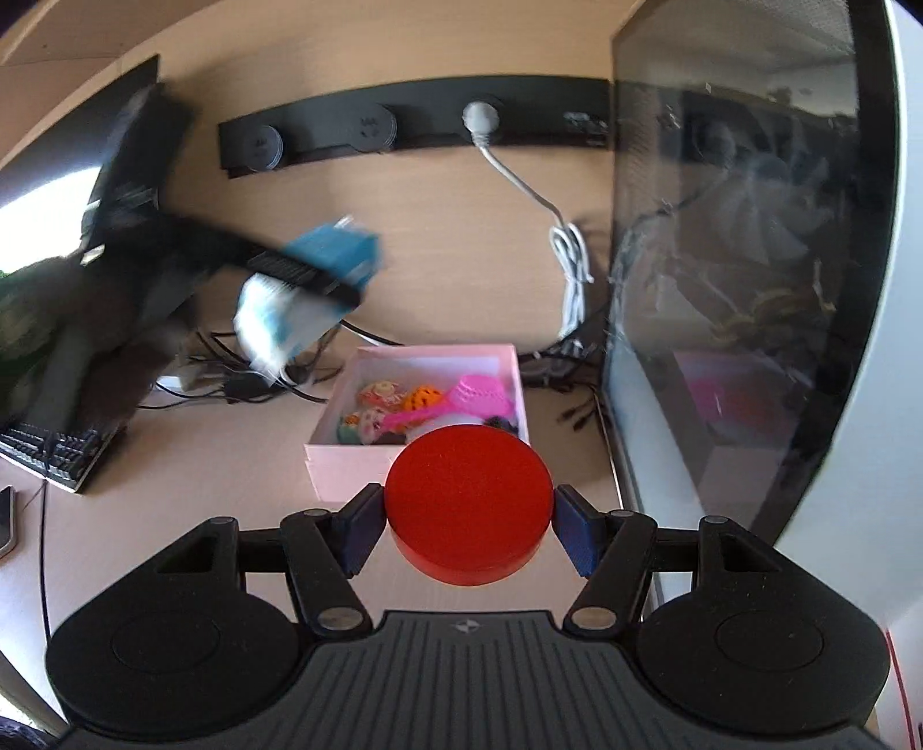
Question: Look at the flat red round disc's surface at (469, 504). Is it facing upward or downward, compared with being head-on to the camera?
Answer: upward

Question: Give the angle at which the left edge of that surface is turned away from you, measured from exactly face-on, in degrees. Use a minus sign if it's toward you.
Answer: 2

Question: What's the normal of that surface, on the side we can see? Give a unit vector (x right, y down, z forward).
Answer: (-0.04, -0.64, -0.77)

